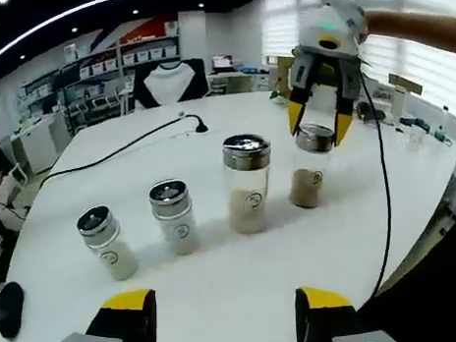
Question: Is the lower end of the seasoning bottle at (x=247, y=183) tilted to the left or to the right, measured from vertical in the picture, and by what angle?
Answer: right by 2°

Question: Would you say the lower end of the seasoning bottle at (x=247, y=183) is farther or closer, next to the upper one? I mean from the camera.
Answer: farther

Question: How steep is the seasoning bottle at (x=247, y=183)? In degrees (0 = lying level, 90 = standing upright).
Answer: 87°

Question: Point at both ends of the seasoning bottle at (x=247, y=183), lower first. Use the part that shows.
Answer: (x=248, y=233) and (x=245, y=134)

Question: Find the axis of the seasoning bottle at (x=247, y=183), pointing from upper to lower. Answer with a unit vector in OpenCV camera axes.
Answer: x=0.08, y=0.88, z=0.47

